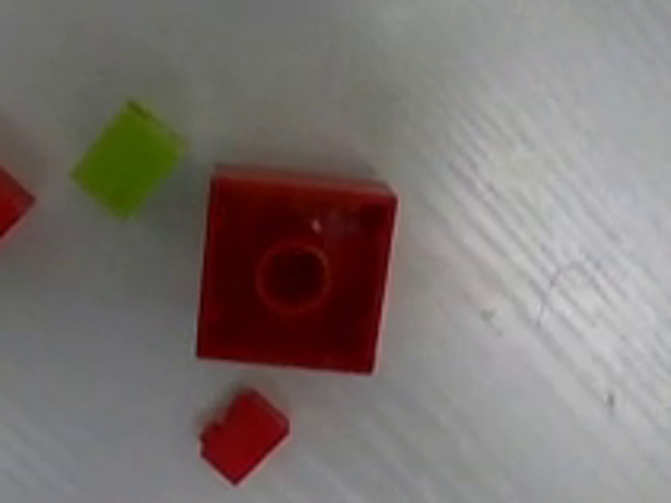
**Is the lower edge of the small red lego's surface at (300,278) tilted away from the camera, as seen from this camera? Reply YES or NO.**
YES

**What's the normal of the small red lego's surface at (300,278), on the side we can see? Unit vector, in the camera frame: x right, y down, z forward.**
[0.02, 0.19, -0.98]

